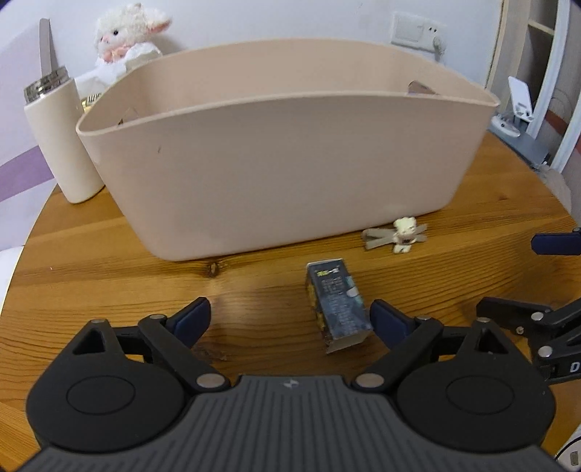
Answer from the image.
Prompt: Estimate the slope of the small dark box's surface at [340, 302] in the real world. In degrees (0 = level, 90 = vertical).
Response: 2 degrees.

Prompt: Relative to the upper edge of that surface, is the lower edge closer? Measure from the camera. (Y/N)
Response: Y

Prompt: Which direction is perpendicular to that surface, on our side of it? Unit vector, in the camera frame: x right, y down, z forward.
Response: (-0.02, -0.65, -0.76)

